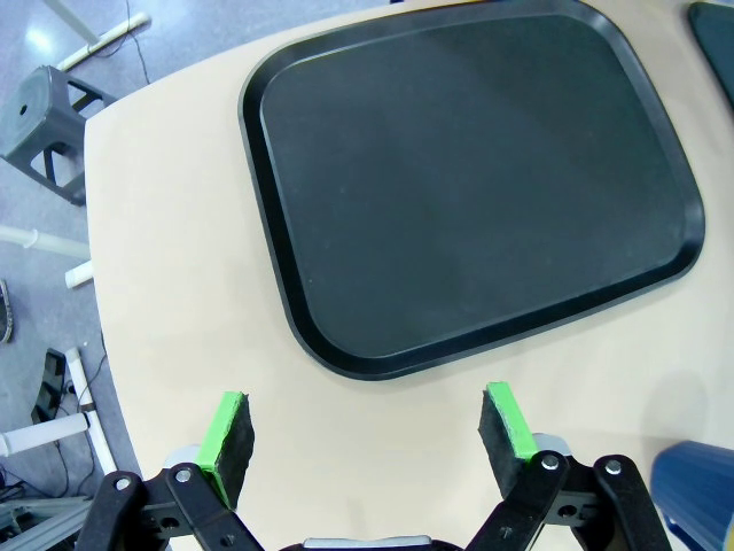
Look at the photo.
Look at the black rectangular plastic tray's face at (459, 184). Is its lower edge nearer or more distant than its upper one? Nearer.
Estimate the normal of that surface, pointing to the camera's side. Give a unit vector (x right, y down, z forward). x=-0.05, y=-0.10, z=-0.99
